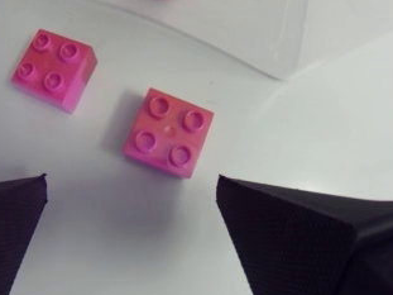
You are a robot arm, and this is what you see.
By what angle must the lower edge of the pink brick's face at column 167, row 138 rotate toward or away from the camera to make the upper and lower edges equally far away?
Turn it 7° away from the camera
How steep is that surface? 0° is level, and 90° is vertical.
2°
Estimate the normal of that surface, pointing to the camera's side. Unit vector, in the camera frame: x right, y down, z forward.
(0.15, -0.09, -0.98)
